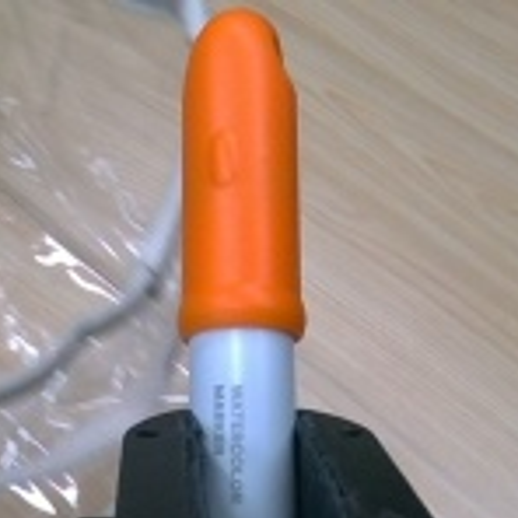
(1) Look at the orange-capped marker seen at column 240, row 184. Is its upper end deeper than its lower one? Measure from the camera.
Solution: Yes
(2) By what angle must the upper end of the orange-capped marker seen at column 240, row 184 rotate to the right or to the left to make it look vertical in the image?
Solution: Turn it 1° left
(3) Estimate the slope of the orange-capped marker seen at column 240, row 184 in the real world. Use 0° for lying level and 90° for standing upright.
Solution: 12°
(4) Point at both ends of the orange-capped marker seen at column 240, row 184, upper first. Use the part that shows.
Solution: column 242, row 11 and column 239, row 339
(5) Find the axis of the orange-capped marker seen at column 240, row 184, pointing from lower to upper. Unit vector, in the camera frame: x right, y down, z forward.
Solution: (-0.01, -0.89, 0.45)
